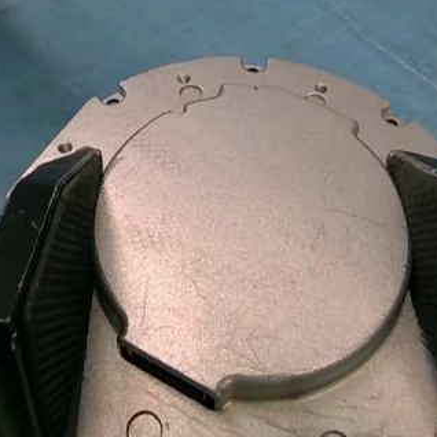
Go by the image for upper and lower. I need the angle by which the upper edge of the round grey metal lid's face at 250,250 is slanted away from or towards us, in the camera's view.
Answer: away from us by 29°
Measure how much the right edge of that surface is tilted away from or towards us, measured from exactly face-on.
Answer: away from us by 6°
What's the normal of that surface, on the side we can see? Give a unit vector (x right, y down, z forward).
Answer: [0.04, -0.53, -0.85]
